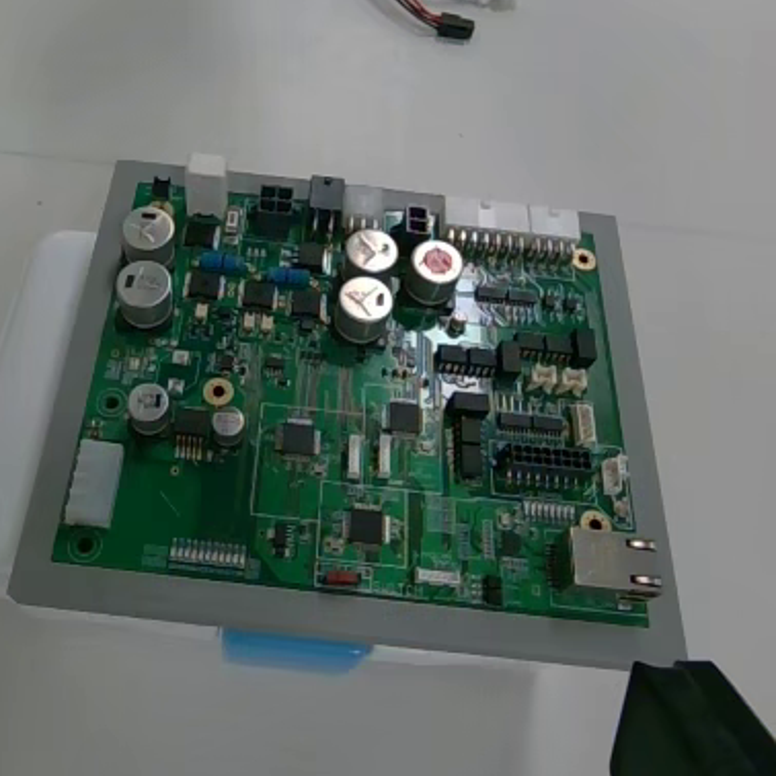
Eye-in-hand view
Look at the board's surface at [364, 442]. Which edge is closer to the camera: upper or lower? The lower edge
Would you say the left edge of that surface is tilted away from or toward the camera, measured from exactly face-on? Toward the camera
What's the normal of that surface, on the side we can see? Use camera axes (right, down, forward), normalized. (0.18, -0.42, -0.89)
